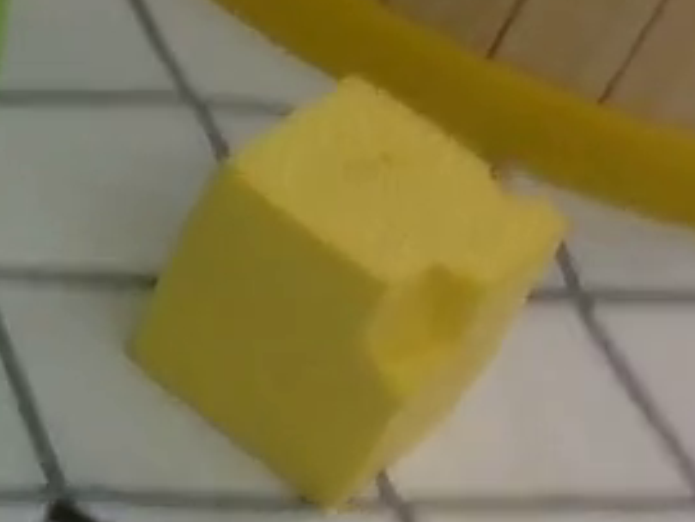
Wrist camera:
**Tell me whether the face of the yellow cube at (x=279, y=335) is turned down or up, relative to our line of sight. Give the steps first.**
Normal (right, down, forward): x=-0.48, y=0.35, z=-0.80
Result: down

